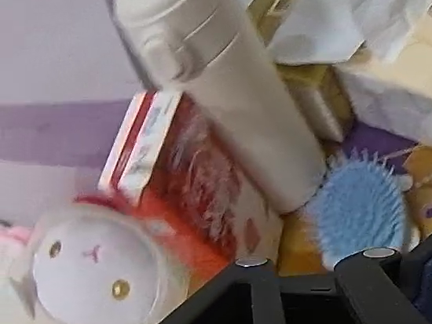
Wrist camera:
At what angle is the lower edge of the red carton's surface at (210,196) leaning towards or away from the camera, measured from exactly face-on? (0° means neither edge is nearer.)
3° away
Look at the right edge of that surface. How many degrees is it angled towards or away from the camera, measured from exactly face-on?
53° away
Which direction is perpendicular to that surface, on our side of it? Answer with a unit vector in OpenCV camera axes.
[0.81, 0.02, -0.59]
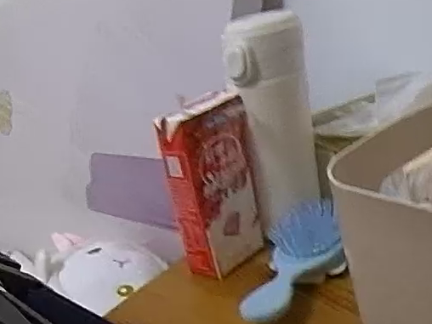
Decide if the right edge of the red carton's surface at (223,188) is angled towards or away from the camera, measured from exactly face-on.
Away
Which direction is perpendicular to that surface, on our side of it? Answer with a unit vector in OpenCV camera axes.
[0.62, 0.11, -0.78]
